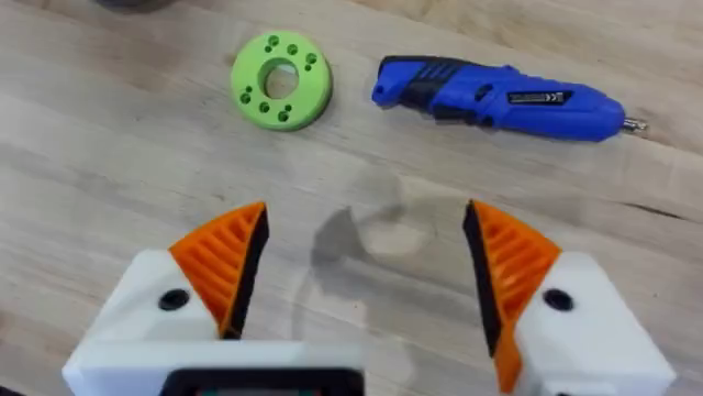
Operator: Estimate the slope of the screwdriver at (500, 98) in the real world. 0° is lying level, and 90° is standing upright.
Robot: 2°
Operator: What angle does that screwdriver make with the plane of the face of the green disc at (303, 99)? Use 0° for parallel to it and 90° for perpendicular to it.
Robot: 2°
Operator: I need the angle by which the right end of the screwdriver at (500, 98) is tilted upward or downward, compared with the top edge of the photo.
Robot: Downward by 11°
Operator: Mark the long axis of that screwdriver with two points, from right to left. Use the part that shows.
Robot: (646, 128) and (376, 73)
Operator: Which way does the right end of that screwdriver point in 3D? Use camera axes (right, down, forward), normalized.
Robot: x=0.96, y=0.23, z=-0.13
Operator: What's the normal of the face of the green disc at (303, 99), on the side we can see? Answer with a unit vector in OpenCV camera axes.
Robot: x=-0.09, y=-0.02, z=-1.00
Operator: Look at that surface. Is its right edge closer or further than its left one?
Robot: Closer
